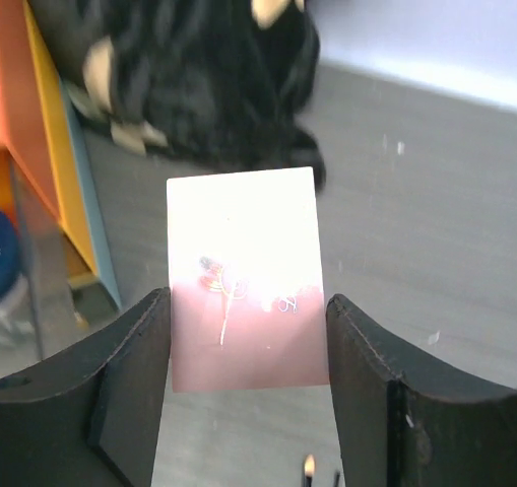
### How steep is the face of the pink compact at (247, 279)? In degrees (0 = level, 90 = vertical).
19°

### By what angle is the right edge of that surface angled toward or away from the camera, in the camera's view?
Toward the camera by 5°

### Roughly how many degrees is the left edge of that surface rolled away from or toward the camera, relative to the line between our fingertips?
Away from the camera by 4°

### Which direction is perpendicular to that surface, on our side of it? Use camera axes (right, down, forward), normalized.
[-0.06, -0.17, -0.98]

